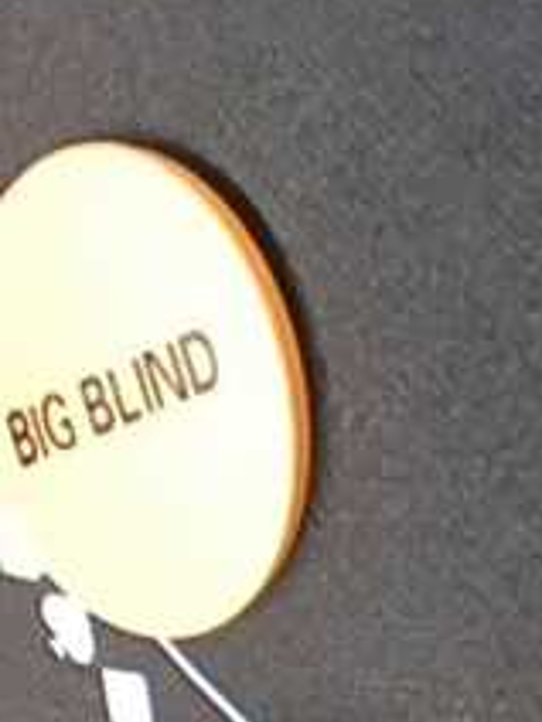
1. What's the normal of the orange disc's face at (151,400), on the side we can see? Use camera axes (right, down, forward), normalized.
x=-0.60, y=0.15, z=-0.78
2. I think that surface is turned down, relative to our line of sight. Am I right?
Yes
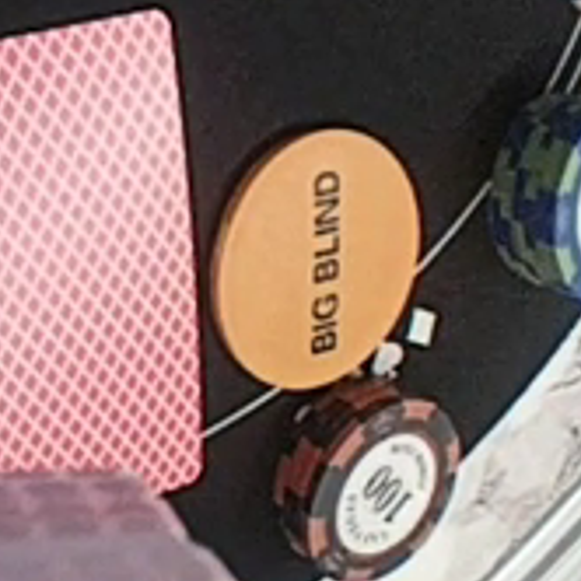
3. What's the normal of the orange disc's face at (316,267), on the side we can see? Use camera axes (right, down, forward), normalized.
x=0.57, y=0.28, z=-0.77
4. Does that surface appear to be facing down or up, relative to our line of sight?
Down
